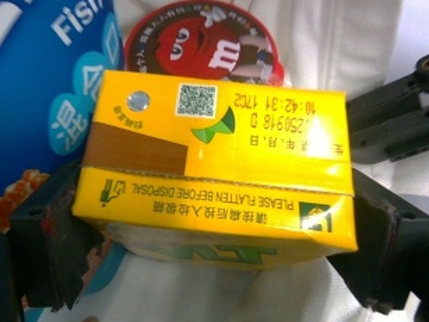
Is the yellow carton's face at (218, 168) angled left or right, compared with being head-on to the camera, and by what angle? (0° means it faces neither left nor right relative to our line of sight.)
5° right.
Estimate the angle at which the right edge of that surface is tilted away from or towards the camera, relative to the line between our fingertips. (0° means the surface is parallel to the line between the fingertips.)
3° towards.
